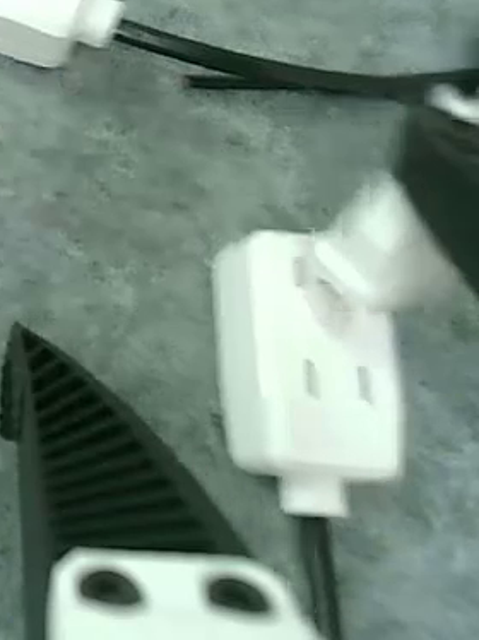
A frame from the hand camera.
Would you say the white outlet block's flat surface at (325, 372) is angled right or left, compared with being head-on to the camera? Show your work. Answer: Normal (right, down, forward): (0.37, -0.21, -0.91)
Result: right
